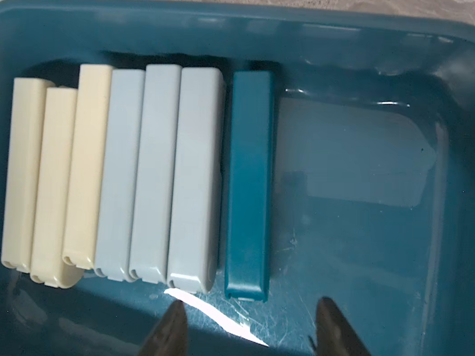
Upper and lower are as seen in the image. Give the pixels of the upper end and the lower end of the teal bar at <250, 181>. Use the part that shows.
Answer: <251, 70> and <248, 300>
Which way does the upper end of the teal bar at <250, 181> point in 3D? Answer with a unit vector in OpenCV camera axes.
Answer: (0.01, -1.00, -0.03)
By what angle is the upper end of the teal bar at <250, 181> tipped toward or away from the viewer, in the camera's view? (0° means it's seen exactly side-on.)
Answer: Toward by 2 degrees
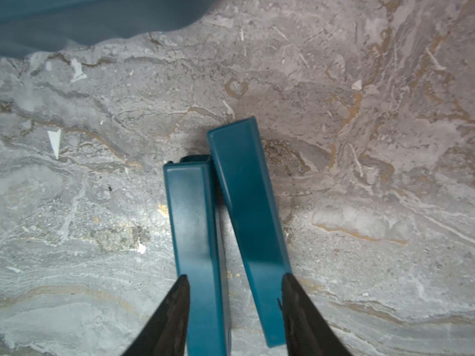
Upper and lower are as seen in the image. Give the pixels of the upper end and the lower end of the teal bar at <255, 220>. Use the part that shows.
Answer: <233, 122> and <281, 344>
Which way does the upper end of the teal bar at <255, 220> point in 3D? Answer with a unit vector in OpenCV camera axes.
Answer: (-0.23, -0.95, -0.21)
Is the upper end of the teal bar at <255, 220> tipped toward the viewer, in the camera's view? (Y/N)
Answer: Y
